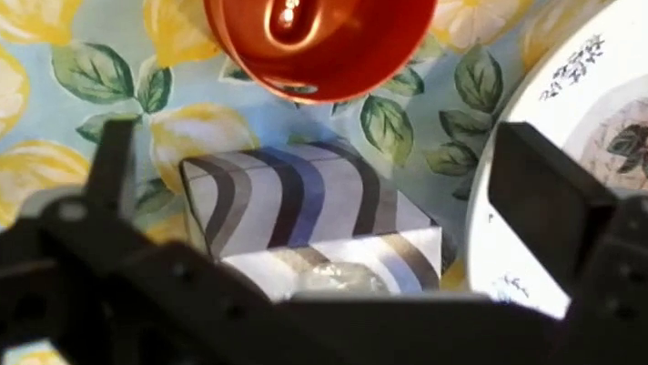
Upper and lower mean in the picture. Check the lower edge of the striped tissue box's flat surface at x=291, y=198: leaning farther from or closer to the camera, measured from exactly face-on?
Closer to the camera
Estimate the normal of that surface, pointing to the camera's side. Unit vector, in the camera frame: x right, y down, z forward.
x=-0.03, y=-0.91, z=-0.41
